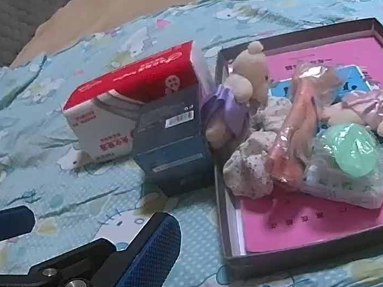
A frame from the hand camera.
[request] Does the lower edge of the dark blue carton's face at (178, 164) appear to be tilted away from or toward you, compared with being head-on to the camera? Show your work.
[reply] Normal (right, down, forward): [0.00, 0.70, -0.72]
Result: Away from me
